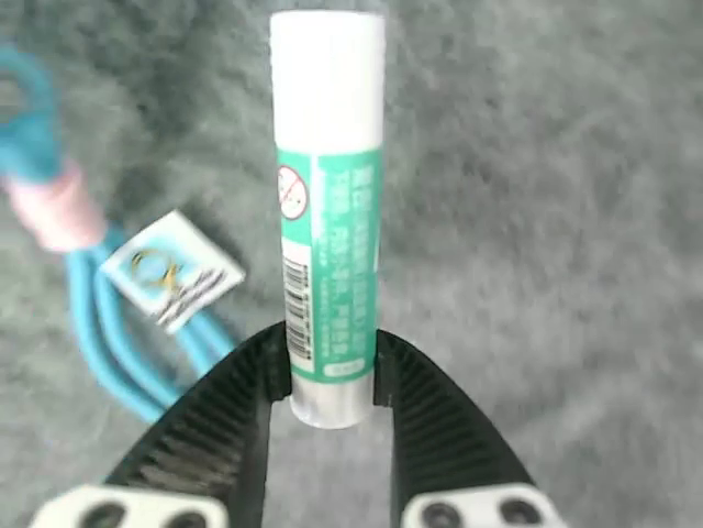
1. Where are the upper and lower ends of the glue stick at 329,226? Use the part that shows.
327,10 and 332,428
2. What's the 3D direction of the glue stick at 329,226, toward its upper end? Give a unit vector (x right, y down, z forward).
[0.01, -0.90, -0.45]
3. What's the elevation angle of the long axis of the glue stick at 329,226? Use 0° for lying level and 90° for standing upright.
2°
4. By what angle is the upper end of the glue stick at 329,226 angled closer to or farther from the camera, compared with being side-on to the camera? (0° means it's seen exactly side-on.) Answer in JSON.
{"direction": "closer", "degrees": 26}
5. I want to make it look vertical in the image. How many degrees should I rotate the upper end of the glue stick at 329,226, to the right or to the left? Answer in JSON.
{"turn": "right", "degrees": 1}
